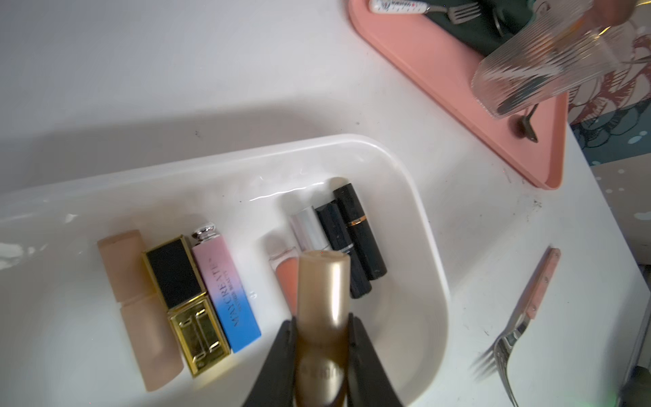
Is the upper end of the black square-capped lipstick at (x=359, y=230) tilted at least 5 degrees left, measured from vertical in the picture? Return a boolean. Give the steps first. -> Ends: upper (x=342, y=186); lower (x=378, y=278)
Result: true
